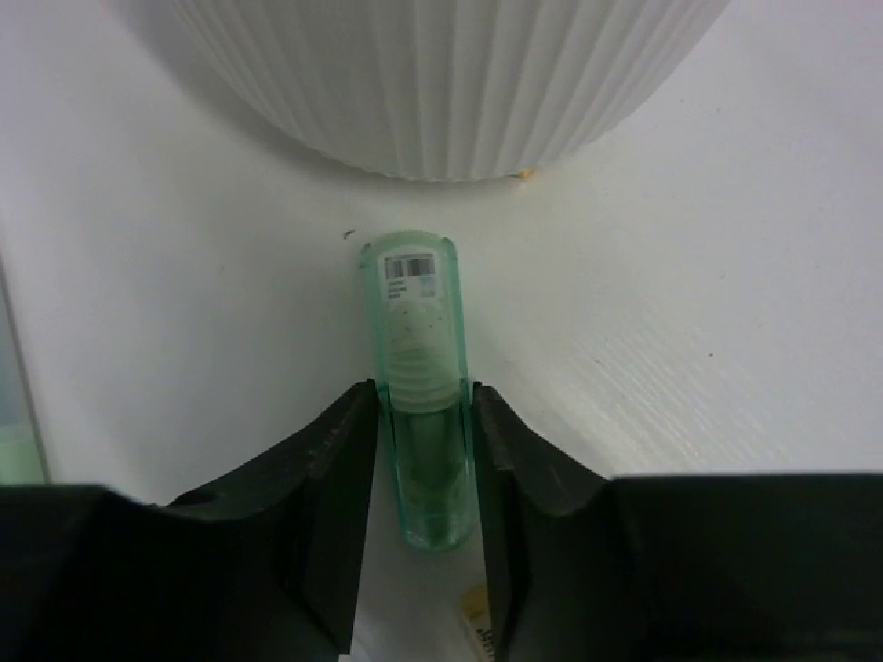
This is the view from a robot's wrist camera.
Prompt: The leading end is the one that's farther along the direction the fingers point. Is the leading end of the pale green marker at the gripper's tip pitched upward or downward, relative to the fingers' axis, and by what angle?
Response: Upward by 43 degrees

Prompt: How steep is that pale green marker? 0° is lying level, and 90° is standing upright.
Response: 11 degrees

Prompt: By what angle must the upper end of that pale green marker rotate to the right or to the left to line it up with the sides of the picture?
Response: Turn it to the right by 7 degrees

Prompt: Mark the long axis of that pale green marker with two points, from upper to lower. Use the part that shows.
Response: [402, 231] and [443, 550]

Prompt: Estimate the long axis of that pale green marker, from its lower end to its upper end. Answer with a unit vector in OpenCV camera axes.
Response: x=-0.12, y=-0.99, z=-0.05

